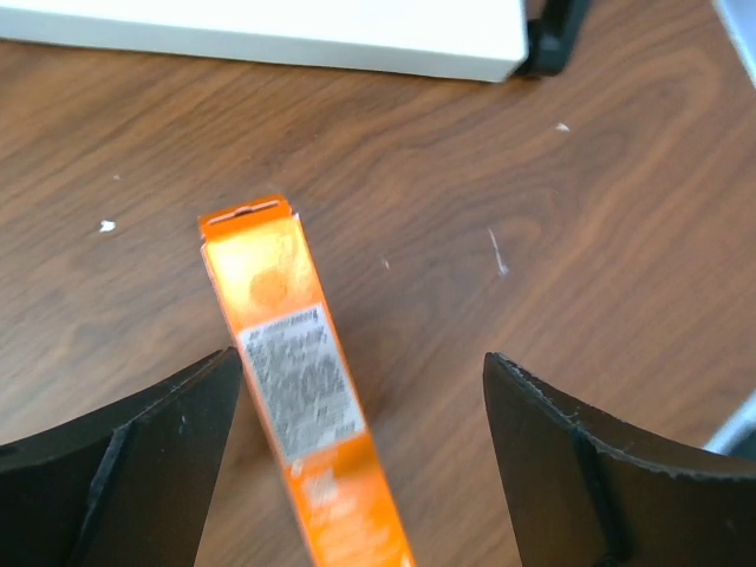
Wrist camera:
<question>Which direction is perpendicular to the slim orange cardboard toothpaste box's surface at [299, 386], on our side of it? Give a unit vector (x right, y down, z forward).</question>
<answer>x=0.26, y=-0.05, z=-0.96</answer>
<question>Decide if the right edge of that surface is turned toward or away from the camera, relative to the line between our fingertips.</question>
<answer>away from the camera</answer>
